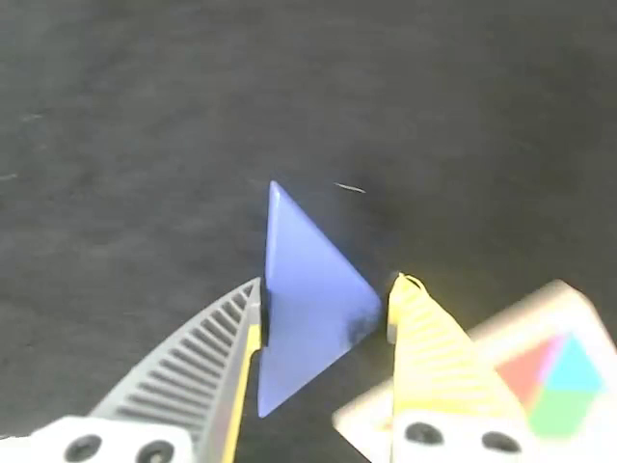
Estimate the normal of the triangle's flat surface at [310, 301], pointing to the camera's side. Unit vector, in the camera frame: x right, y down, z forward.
[0.21, 0.42, -0.88]

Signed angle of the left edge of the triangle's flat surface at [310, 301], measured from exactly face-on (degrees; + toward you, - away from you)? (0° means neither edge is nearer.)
15

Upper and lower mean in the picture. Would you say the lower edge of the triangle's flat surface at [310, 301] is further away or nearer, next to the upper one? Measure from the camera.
further away

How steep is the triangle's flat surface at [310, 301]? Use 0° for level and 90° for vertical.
9 deg

